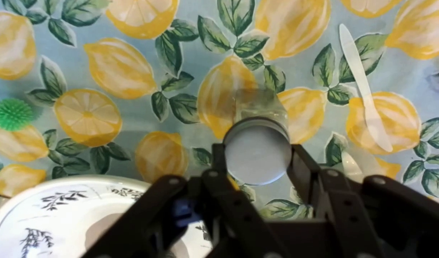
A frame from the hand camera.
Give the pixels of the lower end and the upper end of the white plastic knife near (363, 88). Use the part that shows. (384, 153) and (341, 23)
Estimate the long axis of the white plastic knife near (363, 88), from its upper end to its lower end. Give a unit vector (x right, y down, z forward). [0.45, 0.83, 0.31]
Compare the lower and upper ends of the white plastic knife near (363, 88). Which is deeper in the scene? The lower end.
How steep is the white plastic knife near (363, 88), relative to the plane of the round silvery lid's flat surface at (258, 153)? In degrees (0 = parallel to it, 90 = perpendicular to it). 12°.
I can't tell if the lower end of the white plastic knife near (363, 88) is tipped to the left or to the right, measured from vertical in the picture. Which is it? To the right.
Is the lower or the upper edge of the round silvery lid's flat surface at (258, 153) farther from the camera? The lower edge.
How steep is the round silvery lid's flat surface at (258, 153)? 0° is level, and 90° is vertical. 12°.
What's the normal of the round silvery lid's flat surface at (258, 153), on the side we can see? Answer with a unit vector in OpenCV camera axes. [-0.08, 0.16, -0.98]
